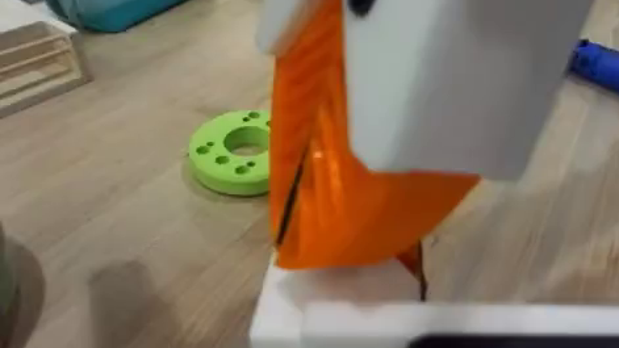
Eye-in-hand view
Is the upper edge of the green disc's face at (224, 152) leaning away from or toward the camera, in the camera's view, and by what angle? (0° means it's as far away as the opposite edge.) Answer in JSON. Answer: {"direction": "away", "degrees": 48}
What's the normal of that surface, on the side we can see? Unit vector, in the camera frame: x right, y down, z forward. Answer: (0.00, -0.72, -0.70)
